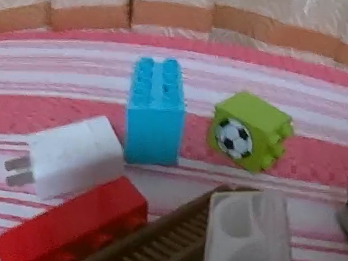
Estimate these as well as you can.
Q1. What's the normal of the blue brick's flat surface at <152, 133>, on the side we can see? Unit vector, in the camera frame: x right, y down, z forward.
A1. (0.05, 0.53, -0.84)

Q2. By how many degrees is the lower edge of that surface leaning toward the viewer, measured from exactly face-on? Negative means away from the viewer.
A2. -33

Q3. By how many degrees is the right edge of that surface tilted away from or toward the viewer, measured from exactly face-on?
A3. 0°.

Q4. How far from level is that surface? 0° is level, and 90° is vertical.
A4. 87°.

